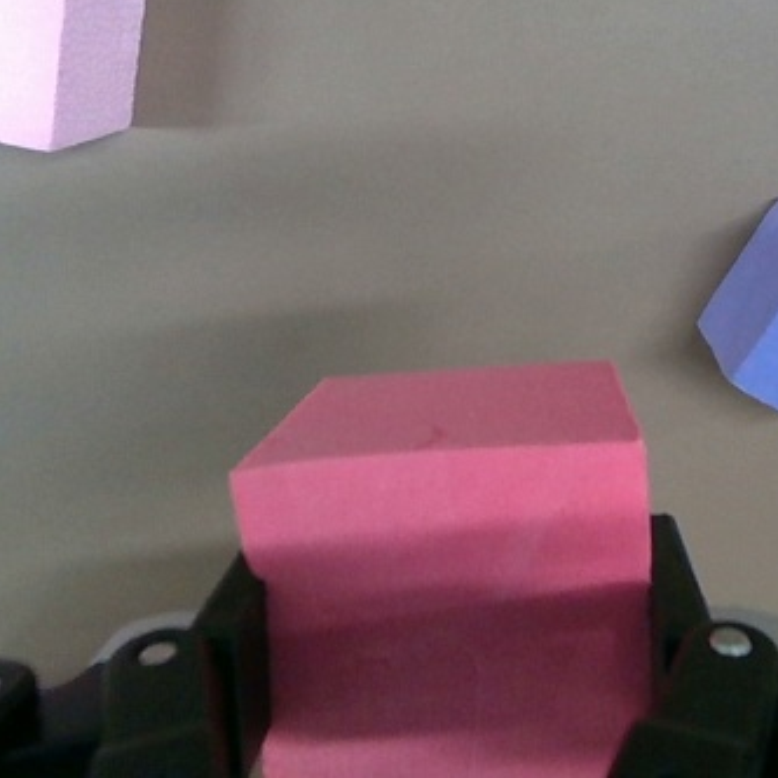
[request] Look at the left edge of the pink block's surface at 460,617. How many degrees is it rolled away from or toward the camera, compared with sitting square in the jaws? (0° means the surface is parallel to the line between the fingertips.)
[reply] away by 4 deg
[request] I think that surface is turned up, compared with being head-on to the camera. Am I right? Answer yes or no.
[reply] no
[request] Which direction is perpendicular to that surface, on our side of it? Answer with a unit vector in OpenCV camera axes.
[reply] x=-0.20, y=0.23, z=-0.95
